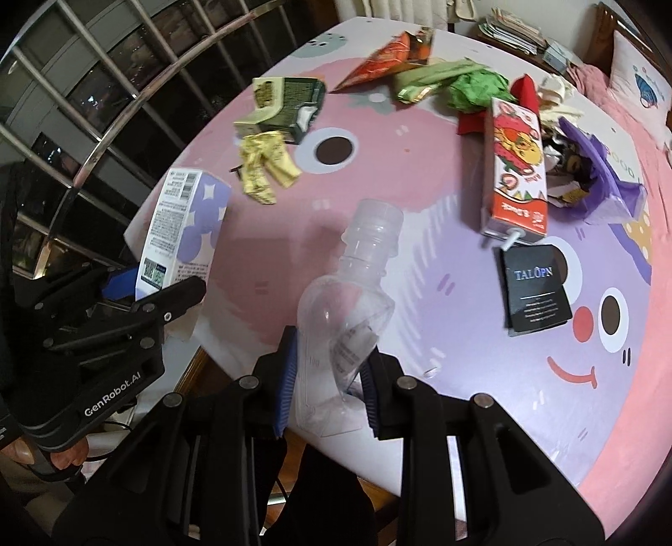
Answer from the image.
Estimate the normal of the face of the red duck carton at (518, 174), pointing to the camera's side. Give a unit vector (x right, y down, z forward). x=-0.22, y=-0.16, z=-0.96
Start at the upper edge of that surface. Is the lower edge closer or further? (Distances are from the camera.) Closer.
